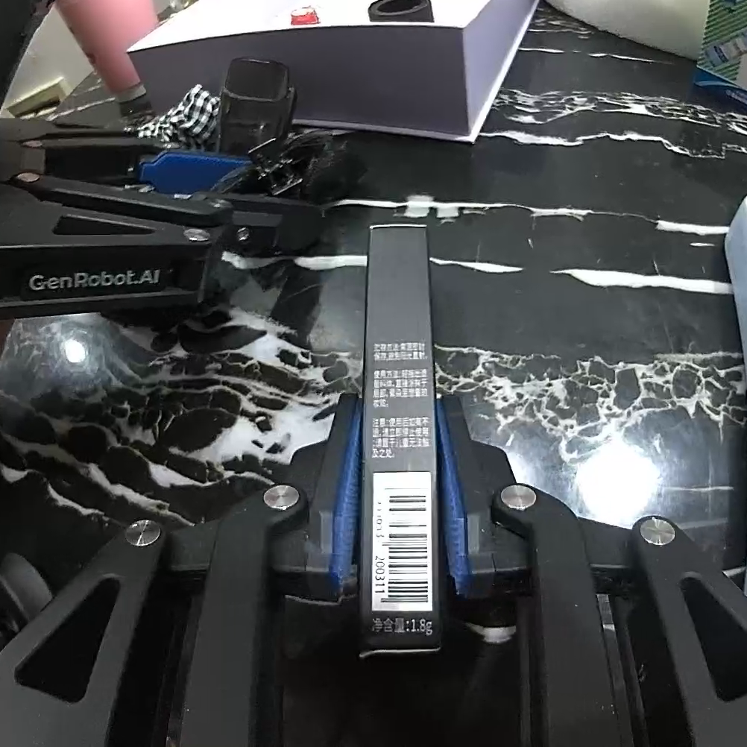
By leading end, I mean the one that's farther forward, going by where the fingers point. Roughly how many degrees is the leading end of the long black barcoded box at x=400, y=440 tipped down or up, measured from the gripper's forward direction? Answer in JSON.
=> {"direction": "up", "degrees": 39}
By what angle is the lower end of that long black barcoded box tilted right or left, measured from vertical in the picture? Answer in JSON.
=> {"direction": "none", "degrees": 0}
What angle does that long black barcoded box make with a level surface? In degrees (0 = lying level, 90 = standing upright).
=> 1 degree.
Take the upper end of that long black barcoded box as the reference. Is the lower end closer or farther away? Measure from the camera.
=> Closer.
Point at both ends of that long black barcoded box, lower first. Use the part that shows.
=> x=402, y=652 and x=399, y=226
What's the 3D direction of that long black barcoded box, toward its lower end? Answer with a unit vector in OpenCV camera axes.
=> x=-0.03, y=0.90, z=-0.43
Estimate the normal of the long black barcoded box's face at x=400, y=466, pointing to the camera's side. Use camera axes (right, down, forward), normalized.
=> x=-0.10, y=-0.43, z=-0.90
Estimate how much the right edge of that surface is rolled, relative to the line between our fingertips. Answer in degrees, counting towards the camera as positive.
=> 3
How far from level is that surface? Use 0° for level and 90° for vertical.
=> 5 degrees.
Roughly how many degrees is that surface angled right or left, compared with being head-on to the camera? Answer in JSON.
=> {"direction": "left", "degrees": 3}
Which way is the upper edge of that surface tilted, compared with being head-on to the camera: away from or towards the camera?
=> Away.
